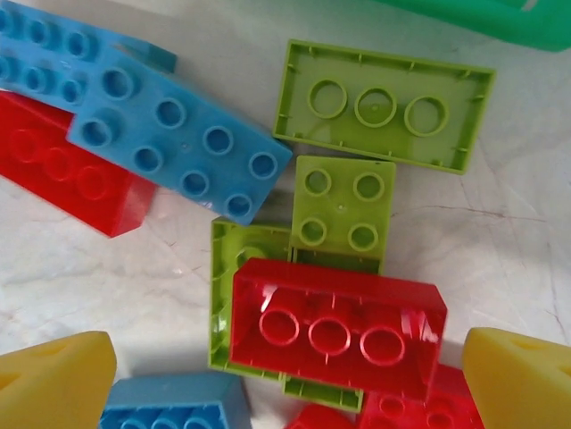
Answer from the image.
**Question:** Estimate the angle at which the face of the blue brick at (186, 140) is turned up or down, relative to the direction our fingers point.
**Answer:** up by 2 deg

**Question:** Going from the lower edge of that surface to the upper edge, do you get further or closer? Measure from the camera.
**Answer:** closer

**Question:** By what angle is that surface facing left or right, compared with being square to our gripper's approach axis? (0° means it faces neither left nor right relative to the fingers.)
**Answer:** right by 6 deg

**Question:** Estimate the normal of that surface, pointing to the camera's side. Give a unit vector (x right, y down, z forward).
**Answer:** (0.11, 0.40, -0.91)

